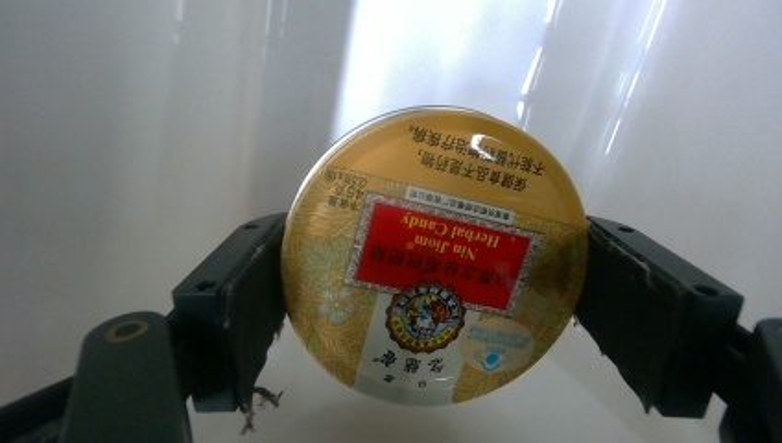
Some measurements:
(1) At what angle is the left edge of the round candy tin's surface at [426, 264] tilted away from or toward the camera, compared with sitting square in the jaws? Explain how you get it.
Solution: Normal (right, down, forward): [0.03, 0.24, -0.97]
Line between the fingertips: [1.00, 0.01, 0.01]
Result: toward the camera by 1 deg
